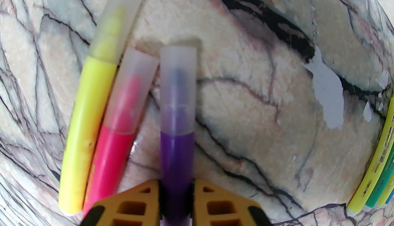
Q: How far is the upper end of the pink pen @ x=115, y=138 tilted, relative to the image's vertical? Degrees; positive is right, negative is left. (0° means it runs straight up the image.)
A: 18
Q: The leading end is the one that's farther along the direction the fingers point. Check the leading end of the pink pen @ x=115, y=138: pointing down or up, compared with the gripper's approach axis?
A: up
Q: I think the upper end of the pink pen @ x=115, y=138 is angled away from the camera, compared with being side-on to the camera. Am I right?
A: no
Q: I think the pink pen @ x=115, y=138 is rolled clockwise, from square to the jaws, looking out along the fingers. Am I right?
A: yes
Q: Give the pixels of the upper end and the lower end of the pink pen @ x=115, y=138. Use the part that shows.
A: x=145, y=53 and x=92, y=219
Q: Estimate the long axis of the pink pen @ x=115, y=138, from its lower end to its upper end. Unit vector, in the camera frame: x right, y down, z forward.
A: (0.37, -0.91, -0.17)
